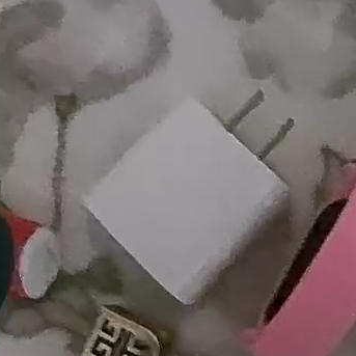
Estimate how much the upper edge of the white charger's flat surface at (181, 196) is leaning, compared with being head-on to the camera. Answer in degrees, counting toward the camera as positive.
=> -8
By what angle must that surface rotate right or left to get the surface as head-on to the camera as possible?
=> turn it 11° right
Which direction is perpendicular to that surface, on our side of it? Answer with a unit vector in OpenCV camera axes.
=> x=-0.19, y=-0.16, z=-0.97
